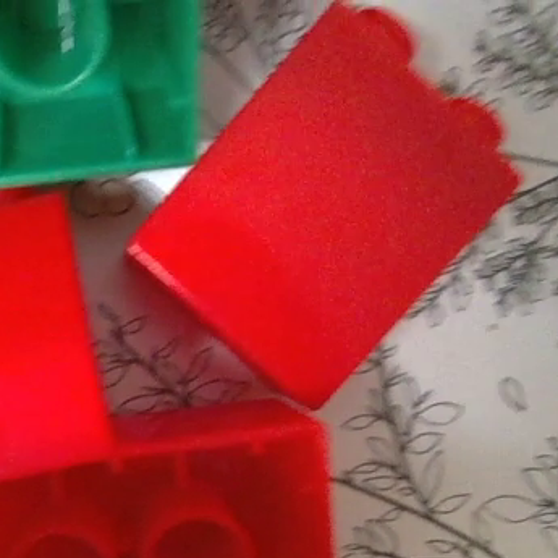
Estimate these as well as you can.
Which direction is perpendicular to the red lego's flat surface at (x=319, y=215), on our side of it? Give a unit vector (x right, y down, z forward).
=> (0.26, -0.03, -0.96)
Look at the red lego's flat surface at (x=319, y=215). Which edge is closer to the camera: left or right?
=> Left
